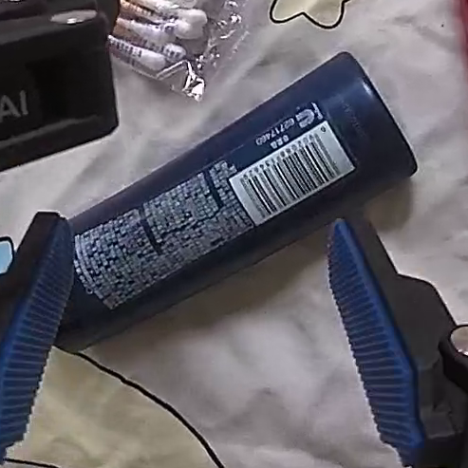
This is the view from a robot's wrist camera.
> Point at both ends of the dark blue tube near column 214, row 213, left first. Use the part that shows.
column 39, row 313 and column 385, row 103
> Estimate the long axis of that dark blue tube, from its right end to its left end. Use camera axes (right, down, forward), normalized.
x=-0.82, y=0.49, z=0.28
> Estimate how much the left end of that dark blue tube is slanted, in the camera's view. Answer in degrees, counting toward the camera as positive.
-19
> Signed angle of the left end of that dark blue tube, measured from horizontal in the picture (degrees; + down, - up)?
31
